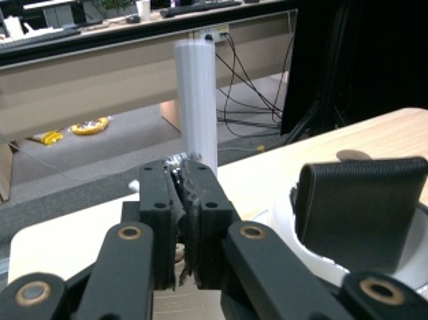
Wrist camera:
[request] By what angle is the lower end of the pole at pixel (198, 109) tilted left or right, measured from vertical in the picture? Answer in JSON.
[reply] {"direction": "right", "degrees": 4}
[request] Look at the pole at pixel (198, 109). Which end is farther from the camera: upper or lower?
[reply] the lower end
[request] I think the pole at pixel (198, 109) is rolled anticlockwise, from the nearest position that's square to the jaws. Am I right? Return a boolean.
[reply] true
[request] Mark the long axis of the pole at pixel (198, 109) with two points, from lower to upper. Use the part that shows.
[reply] (203, 174) and (193, 39)
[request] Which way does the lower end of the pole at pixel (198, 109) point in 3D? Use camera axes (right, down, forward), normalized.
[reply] (0.04, 0.89, 0.45)
